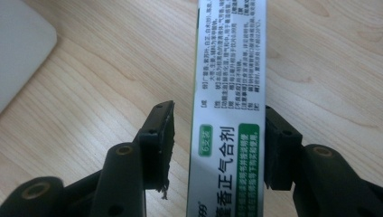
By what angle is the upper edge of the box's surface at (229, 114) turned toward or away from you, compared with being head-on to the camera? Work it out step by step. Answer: Normal (right, down, forward): (-0.02, -0.11, -0.99)
Result: Away by 4°
